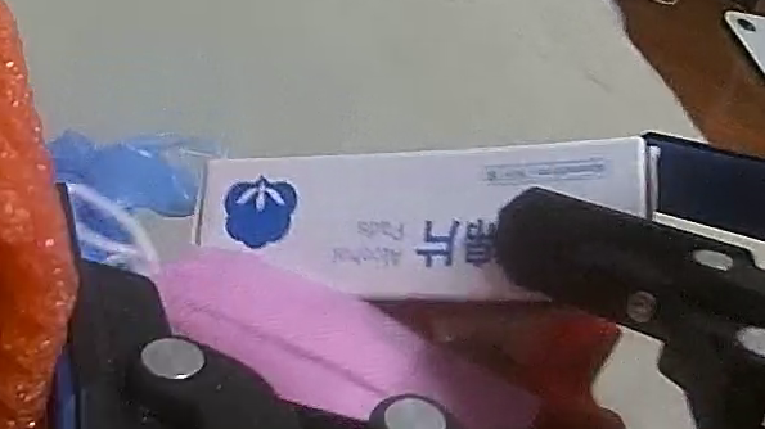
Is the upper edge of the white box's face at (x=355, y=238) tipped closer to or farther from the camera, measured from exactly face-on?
farther
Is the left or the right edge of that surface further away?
left
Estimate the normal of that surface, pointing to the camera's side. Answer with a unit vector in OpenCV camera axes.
(-0.12, -0.21, -0.97)
